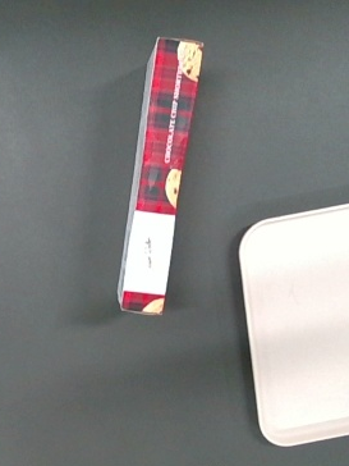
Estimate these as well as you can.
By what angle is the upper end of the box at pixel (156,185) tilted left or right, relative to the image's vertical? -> Right by 8 degrees.
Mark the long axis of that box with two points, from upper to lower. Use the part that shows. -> (176,39) and (138,313)
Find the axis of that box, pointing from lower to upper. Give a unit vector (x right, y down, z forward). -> x=0.14, y=-0.99, z=-0.04
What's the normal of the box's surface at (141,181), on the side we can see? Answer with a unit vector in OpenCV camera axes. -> x=0.19, y=0.07, z=-0.98
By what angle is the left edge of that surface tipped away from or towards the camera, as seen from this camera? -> Towards by 7 degrees.
